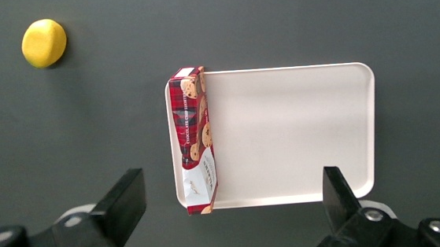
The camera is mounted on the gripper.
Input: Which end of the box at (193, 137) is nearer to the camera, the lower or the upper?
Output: the upper end
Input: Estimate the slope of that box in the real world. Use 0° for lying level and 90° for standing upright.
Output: 1°
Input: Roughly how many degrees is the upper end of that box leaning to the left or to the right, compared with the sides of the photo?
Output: to the left by 8°
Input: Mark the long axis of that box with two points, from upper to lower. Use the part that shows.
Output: (184, 67) and (204, 213)
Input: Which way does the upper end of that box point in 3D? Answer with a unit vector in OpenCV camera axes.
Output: x=-0.12, y=-0.94, z=-0.32
